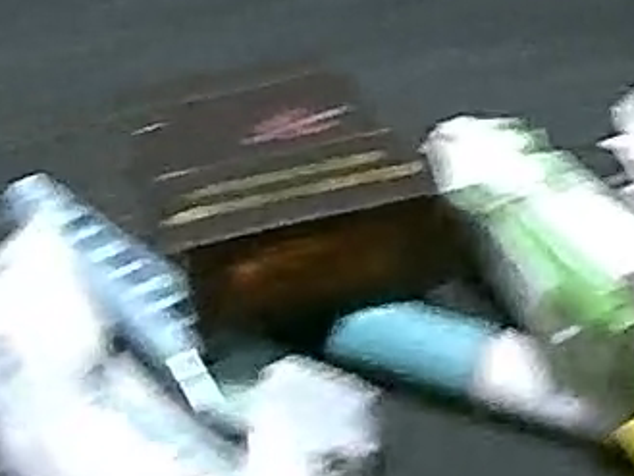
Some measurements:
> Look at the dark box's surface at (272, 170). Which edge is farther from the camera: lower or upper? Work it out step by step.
Normal (right, down, forward): [-0.10, -0.86, -0.50]
Result: Upper
